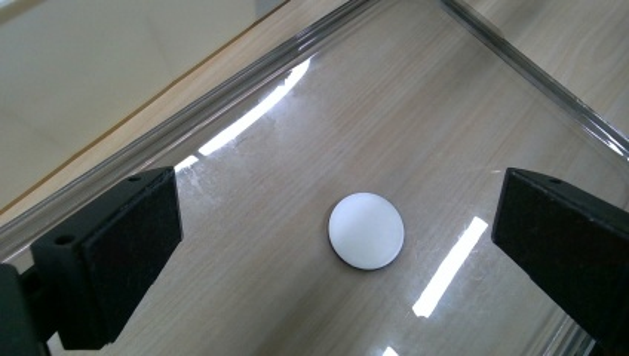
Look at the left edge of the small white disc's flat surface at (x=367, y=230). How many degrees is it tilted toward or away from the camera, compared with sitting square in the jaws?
toward by 5°
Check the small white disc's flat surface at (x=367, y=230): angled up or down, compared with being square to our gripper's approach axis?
up
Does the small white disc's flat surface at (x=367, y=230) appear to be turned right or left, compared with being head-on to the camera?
right
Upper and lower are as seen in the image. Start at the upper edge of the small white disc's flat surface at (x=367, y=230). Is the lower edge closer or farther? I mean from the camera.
closer
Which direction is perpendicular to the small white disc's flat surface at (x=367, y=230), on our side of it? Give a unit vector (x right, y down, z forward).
(0.09, -0.33, -0.94)
